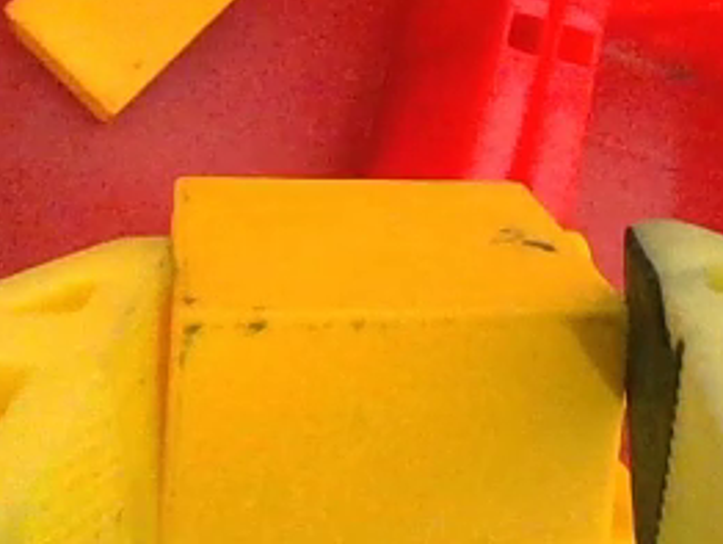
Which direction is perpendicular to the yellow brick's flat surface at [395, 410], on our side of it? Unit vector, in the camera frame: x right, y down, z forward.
[0.20, 0.41, -0.89]
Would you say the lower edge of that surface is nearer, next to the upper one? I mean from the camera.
No.
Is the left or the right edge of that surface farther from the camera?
The right edge.
